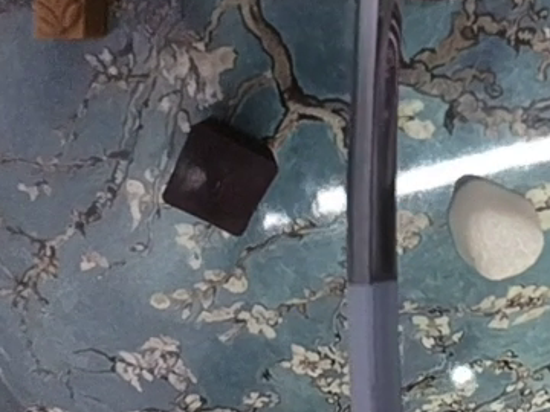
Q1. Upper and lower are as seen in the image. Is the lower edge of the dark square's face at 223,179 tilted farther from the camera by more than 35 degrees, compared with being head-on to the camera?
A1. no

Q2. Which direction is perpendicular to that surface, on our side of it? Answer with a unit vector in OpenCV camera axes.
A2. [-0.09, 0.45, -0.89]

